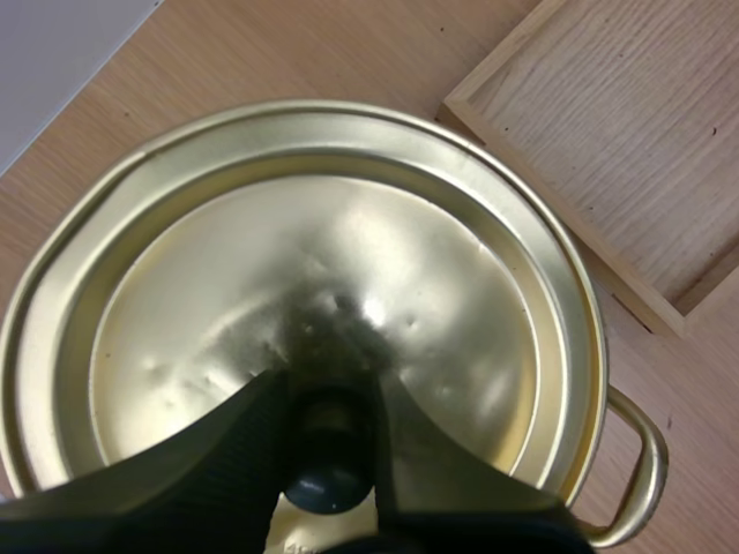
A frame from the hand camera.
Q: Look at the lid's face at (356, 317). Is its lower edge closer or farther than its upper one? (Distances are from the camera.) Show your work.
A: Normal (right, down, forward): x=0.05, y=0.15, z=-0.99
Result: Farther
